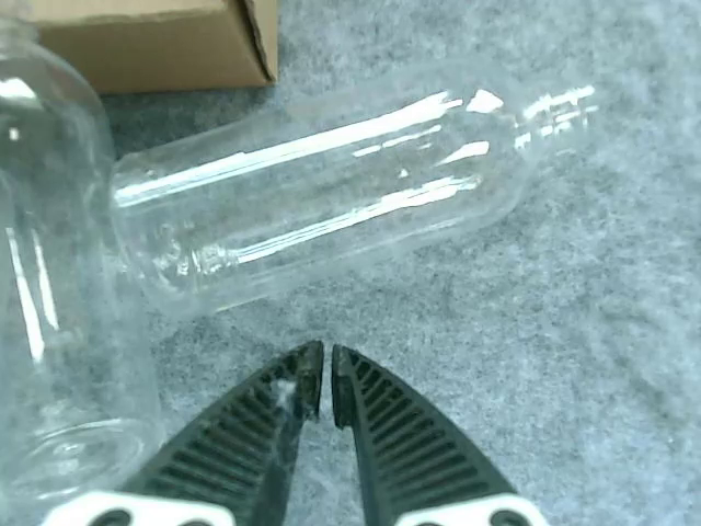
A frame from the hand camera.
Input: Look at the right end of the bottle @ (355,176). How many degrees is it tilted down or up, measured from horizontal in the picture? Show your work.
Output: Ends: right (597,101); left (123,248)
Result: up by 17 degrees
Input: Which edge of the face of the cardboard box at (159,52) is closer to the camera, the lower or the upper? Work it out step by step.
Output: Normal (right, down, forward): x=0.06, y=1.00, z=-0.04
Result: upper
